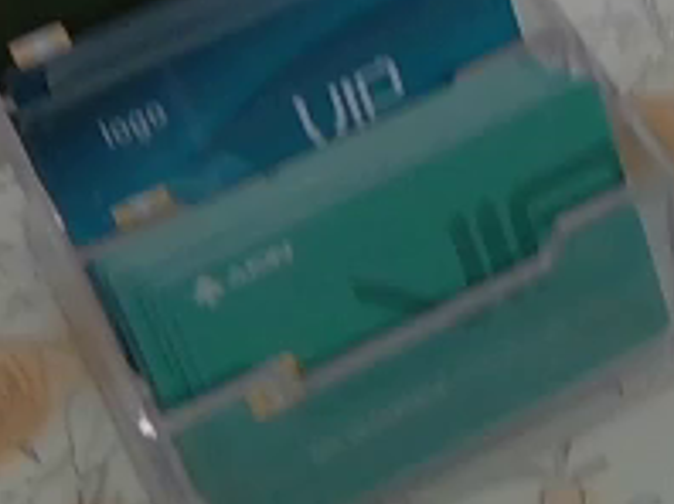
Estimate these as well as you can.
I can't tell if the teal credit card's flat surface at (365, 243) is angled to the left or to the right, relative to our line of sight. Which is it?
right

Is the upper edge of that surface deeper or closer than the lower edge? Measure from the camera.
closer

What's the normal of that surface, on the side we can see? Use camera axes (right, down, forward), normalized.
x=0.34, y=0.25, z=-0.90

